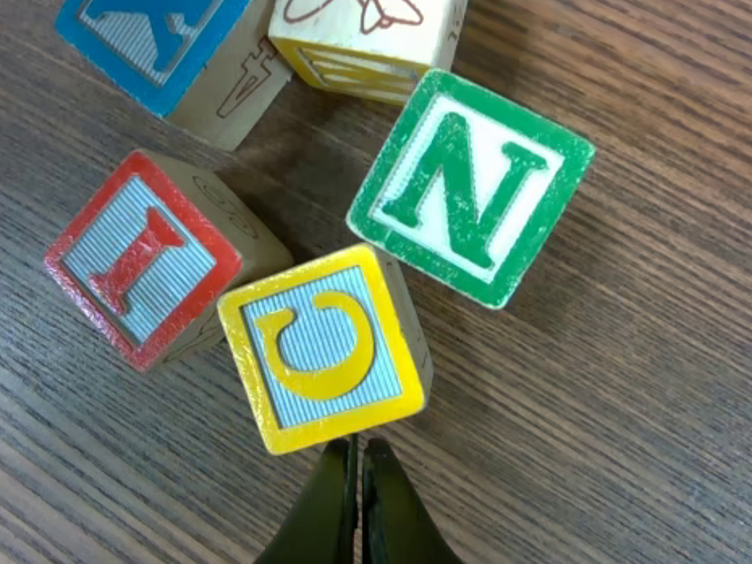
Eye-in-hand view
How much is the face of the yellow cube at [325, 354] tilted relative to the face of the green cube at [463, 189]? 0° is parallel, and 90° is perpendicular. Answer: 1 degree.
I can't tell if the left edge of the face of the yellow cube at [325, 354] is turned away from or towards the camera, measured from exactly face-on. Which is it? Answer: Away.
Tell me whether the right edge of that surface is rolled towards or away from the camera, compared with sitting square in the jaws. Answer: Towards.
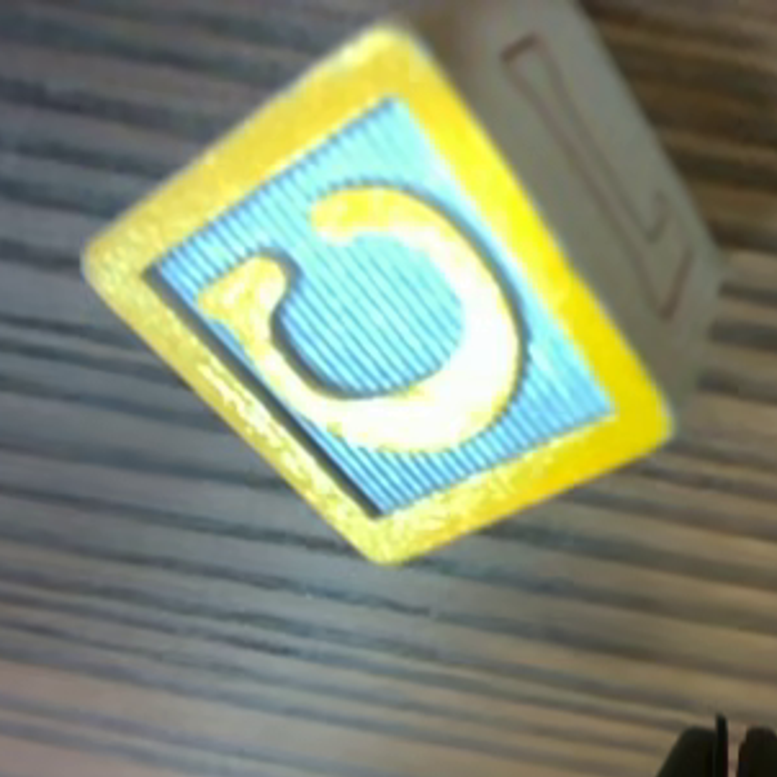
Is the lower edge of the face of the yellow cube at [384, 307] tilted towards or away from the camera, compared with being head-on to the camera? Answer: Away.
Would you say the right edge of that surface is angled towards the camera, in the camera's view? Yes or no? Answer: Yes.
